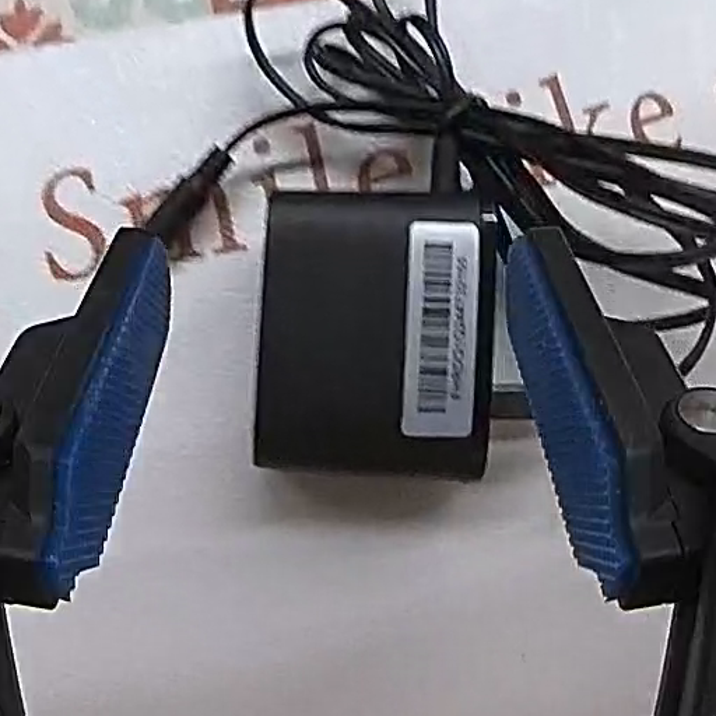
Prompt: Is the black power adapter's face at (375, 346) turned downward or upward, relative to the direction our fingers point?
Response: Up.

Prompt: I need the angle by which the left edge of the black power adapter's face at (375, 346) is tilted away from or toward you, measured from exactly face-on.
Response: 4° away.

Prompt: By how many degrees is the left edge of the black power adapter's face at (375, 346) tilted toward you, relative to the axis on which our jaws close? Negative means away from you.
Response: -7

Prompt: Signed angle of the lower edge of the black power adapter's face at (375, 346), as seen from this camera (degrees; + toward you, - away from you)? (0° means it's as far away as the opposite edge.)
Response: -6

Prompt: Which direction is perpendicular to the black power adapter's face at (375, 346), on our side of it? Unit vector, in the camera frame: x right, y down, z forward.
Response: (-0.09, 0.12, -0.99)

